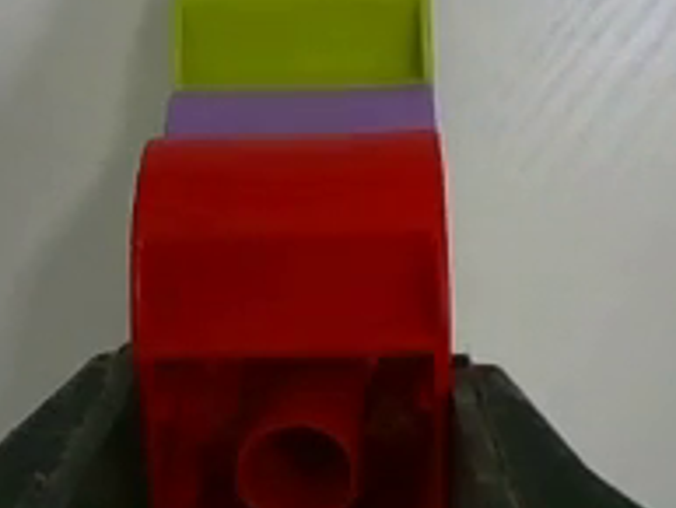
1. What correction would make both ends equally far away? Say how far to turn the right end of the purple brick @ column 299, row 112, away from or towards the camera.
Turn it away from the camera by 6°.
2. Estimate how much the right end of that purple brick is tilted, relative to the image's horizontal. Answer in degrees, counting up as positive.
1
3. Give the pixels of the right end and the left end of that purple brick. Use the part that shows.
column 432, row 110 and column 165, row 114
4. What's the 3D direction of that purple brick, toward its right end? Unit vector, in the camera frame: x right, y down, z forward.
(1.00, -0.01, -0.08)
